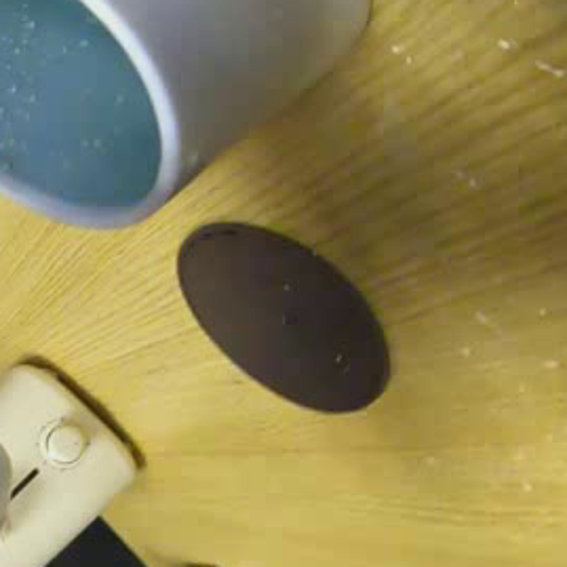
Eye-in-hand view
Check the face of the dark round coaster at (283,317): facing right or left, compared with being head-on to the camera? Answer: Left.
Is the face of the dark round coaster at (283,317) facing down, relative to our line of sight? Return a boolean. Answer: True
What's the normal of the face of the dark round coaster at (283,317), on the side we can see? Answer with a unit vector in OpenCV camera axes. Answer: (-0.52, 0.58, -0.62)
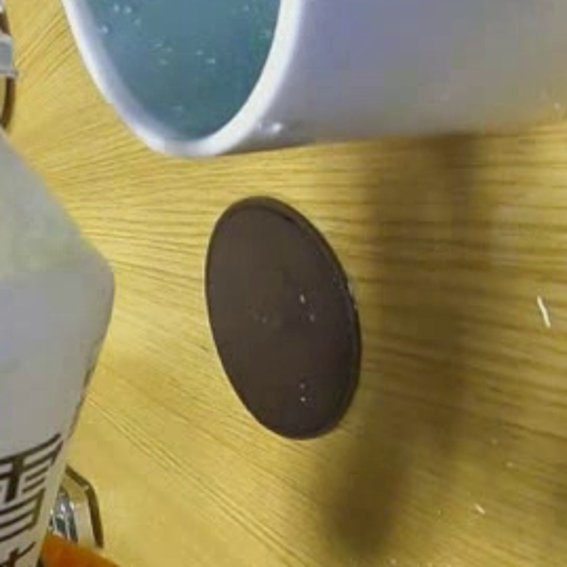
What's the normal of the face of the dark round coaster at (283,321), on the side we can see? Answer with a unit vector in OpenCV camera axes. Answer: (-0.79, 0.20, -0.58)
